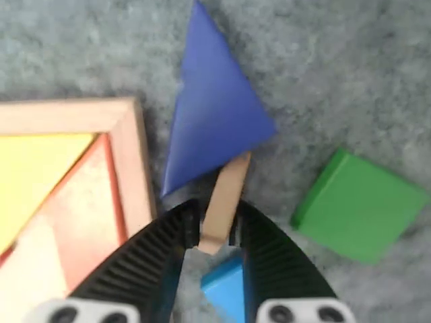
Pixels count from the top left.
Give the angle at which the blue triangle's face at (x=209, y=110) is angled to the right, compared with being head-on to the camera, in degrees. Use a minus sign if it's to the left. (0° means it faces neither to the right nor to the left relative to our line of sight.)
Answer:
-5
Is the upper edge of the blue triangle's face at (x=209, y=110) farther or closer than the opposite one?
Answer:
Closer.
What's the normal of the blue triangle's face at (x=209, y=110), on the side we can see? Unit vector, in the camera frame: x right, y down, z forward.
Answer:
[-0.06, 0.34, -0.94]
